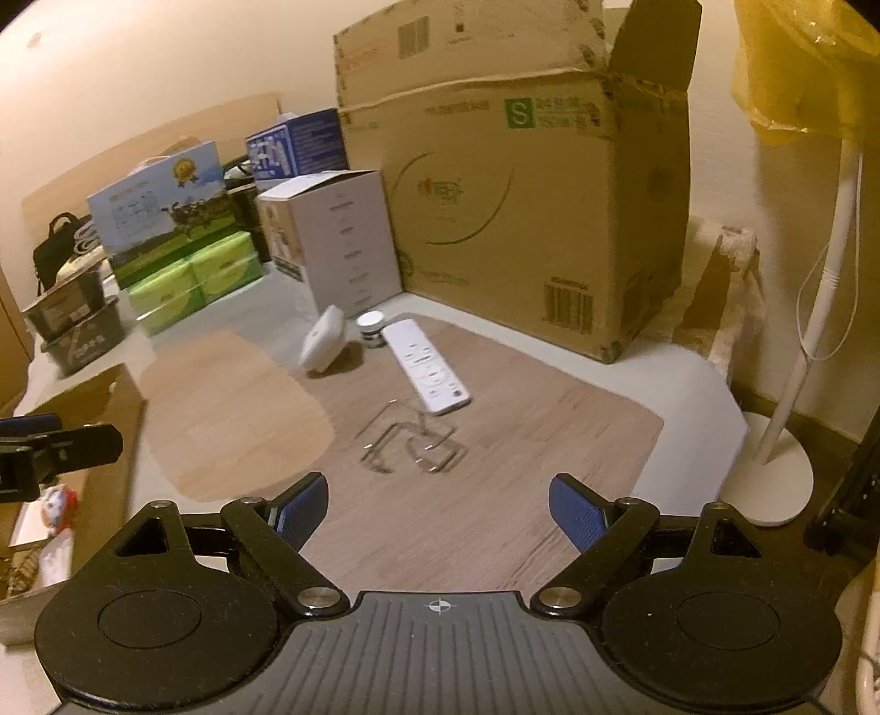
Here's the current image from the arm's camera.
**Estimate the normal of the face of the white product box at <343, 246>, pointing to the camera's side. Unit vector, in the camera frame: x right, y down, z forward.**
(0.64, 0.35, -0.68)

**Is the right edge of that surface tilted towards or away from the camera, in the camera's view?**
Away.

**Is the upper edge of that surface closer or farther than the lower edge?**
Closer.

